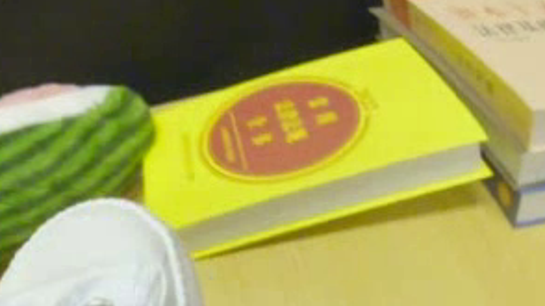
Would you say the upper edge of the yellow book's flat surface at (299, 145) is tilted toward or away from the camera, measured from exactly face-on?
away from the camera
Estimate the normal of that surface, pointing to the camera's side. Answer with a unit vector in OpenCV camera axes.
[-0.27, -0.72, -0.64]
